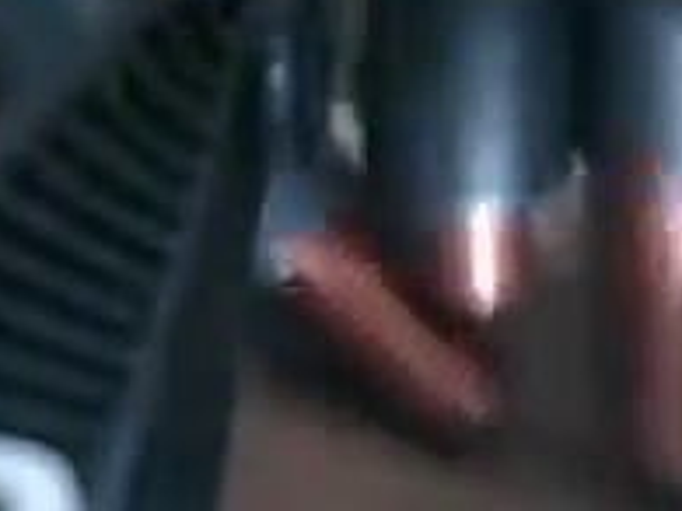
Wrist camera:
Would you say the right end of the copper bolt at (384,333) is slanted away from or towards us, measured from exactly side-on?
away from us
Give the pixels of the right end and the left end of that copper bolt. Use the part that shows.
(491,429) and (282,240)
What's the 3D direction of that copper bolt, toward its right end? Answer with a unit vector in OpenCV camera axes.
(0.70, 0.60, 0.39)
